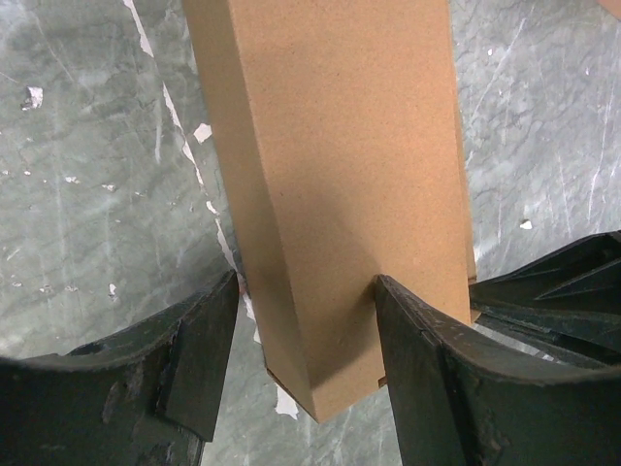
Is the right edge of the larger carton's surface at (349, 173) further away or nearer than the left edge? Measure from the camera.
further away

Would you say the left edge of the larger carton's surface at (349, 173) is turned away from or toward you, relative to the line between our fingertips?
toward

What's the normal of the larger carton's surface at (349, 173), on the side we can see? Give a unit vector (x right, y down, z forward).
(0.50, 0.12, -0.86)

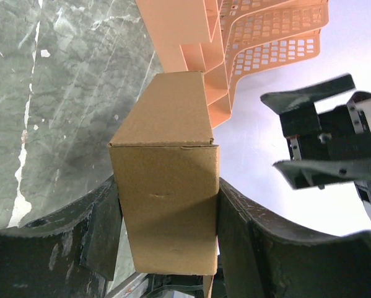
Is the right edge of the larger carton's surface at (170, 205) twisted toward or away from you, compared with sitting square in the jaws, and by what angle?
toward by 4 degrees

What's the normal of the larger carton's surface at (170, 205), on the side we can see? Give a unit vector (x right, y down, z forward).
(-0.04, 0.45, -0.89)

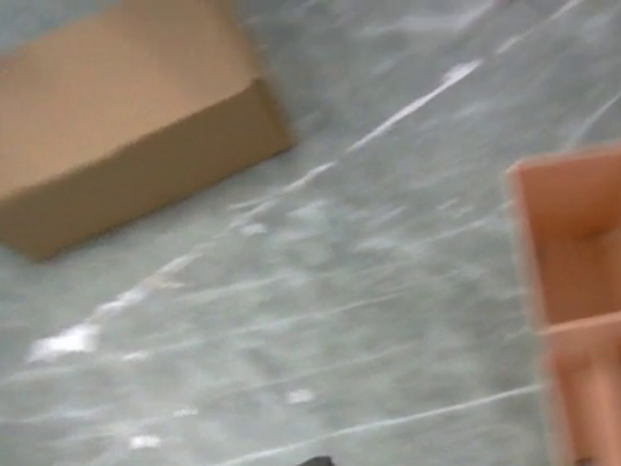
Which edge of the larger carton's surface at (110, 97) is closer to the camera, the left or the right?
right

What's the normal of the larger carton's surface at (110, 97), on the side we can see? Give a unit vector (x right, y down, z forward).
(-0.35, -0.41, -0.84)

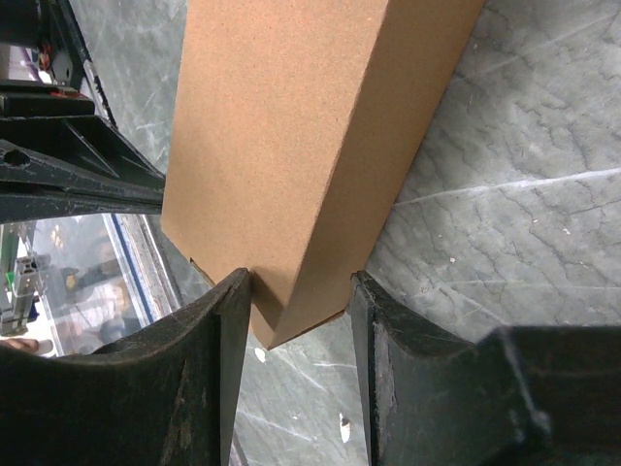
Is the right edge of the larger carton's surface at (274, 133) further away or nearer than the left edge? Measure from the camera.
nearer

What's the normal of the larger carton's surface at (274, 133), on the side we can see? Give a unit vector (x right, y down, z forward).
(-0.68, 0.18, -0.71)

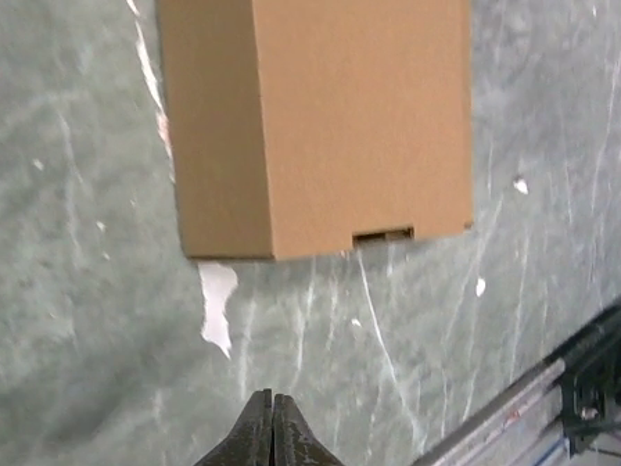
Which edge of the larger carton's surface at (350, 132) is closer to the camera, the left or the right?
left

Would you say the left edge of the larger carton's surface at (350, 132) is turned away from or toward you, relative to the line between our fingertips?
toward

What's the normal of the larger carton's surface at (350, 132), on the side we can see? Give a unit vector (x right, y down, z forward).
(0.65, -0.03, -0.76)

